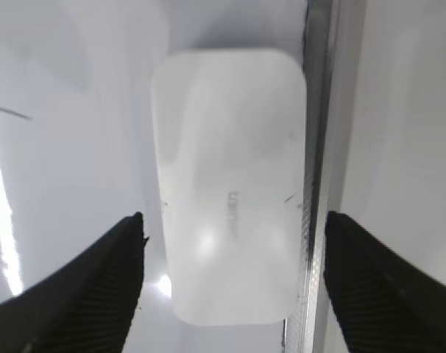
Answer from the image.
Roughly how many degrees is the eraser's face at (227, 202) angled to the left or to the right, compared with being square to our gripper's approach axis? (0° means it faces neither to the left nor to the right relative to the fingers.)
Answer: 1° to the left
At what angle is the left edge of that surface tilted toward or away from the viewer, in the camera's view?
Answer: 1° away from the viewer
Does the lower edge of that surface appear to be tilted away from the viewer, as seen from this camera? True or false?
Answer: true
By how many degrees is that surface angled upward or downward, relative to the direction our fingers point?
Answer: 4° upward
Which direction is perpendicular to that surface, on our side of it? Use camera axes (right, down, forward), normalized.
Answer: (-0.03, 0.39, -0.92)
